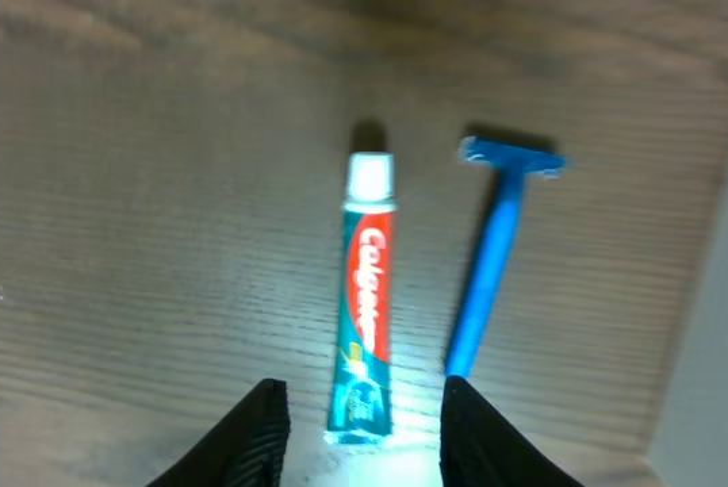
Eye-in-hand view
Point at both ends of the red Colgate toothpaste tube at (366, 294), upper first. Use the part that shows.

(373, 152) and (358, 444)

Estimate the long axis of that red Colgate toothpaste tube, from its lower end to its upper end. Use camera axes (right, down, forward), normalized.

x=0.05, y=-0.96, z=-0.28

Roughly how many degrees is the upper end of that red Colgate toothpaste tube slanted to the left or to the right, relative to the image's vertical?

Right by 3 degrees

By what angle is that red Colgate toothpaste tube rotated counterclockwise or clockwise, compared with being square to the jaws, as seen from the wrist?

CW by 2 degrees

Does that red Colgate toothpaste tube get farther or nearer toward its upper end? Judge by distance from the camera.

Nearer

